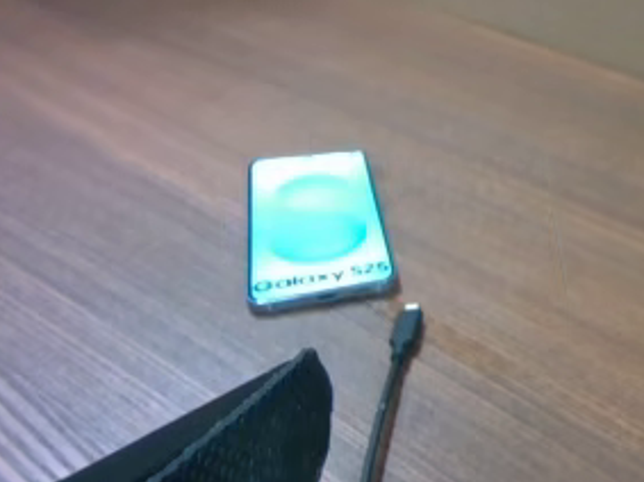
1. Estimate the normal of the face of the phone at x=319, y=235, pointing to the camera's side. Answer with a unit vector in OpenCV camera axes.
(-0.11, -0.82, -0.57)
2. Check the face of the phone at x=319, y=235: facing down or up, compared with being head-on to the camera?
Up.
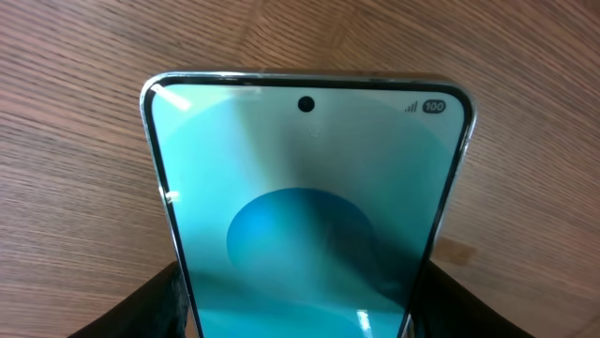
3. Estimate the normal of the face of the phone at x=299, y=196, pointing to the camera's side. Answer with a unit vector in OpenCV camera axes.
(-0.01, 0.45, -0.89)
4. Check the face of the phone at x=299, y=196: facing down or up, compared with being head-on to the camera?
Down.
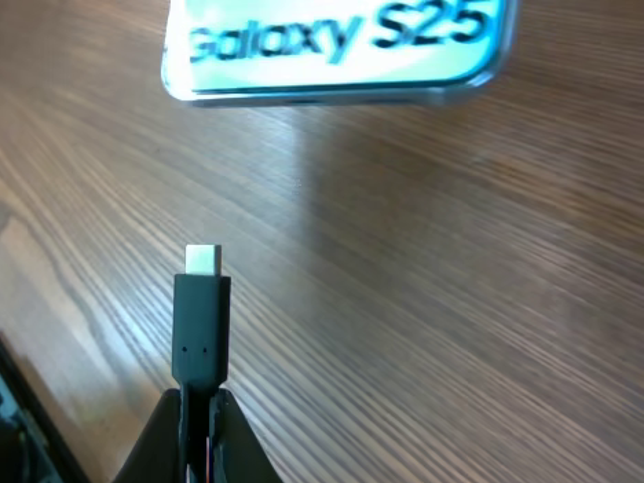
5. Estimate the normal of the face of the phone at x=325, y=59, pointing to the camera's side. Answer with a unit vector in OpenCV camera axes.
(-0.24, -0.10, -0.96)
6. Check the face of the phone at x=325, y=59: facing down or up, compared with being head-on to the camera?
Up.
